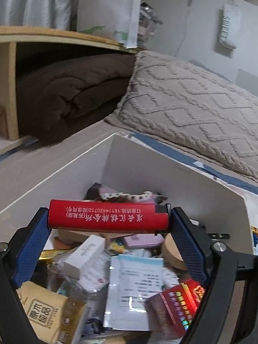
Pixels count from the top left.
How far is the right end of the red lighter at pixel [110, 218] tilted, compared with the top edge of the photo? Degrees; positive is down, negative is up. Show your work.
Ends: right [172, 218]; left [47, 213]
Result: 2

